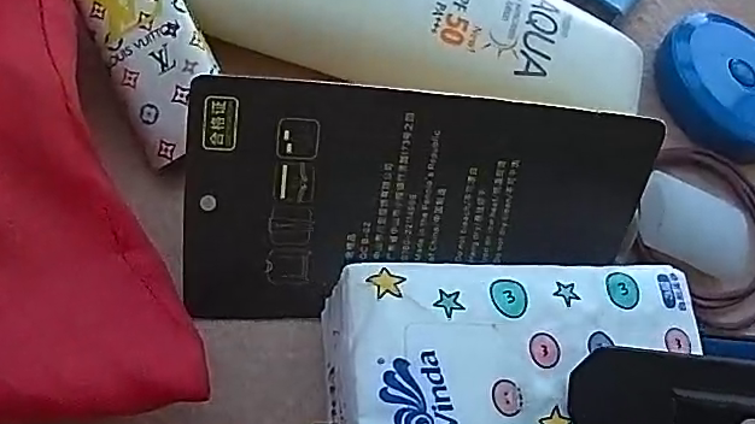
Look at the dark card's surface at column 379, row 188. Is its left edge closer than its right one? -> Yes
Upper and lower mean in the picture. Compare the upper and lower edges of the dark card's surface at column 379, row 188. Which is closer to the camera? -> Upper
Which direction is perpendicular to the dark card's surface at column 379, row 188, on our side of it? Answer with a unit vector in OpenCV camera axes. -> (0.15, 0.39, -0.91)
